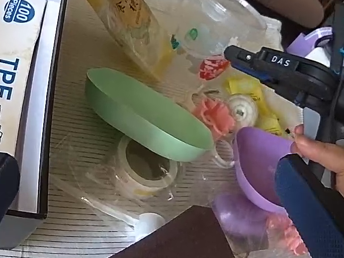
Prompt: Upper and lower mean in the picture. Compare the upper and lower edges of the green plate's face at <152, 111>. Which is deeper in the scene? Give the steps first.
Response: Normal (right, down, forward): [0.53, -0.80, -0.29]
Result: upper

